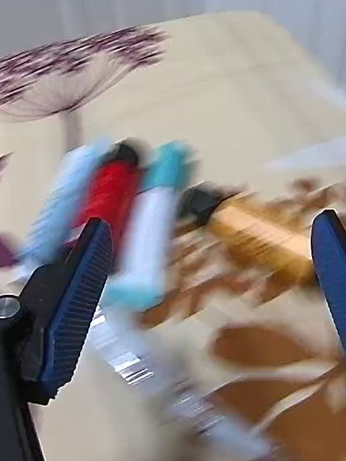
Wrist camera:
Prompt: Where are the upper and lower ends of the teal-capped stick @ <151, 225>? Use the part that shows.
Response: <172, 139> and <132, 310>

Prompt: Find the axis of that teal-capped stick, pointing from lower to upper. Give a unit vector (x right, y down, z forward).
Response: (0.18, -0.88, 0.43)

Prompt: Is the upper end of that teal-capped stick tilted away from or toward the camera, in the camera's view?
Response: Away

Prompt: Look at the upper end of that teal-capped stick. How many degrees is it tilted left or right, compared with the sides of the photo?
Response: 13° right

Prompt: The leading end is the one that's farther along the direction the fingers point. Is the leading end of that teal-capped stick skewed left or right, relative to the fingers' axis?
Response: Right

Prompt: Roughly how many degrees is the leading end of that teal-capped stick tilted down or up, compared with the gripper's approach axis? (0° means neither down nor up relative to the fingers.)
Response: 33° up

